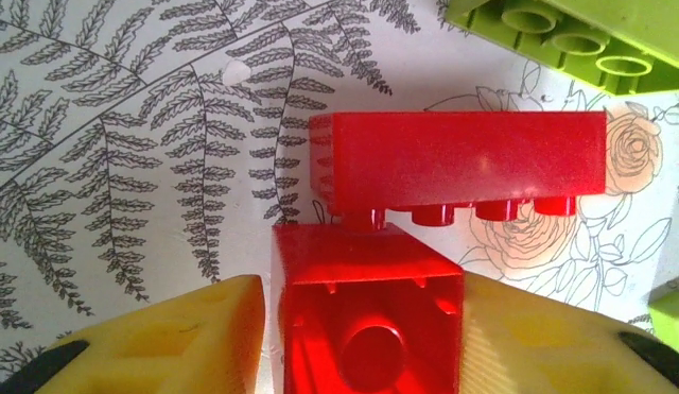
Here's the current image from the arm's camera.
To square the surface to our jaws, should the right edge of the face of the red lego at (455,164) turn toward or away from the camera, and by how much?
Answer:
Turn it 13° toward the camera.
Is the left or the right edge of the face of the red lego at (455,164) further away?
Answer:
The right edge.
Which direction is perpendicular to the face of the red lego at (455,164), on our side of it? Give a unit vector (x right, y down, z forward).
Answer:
(0.21, 0.14, -0.97)
